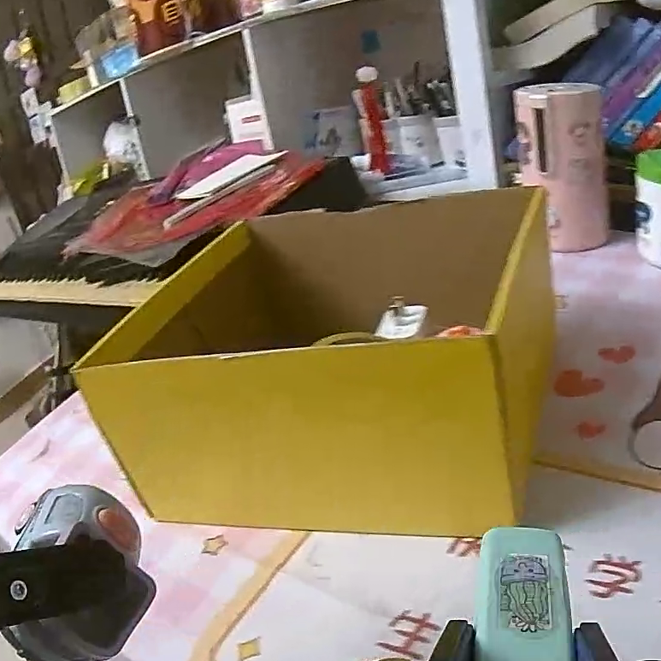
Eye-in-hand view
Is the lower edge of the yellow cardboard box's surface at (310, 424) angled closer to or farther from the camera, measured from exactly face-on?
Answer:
Farther.
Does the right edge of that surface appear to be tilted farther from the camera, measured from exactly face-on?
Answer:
No.
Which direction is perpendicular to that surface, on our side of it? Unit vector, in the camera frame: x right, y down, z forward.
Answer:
[-0.34, 0.51, -0.79]
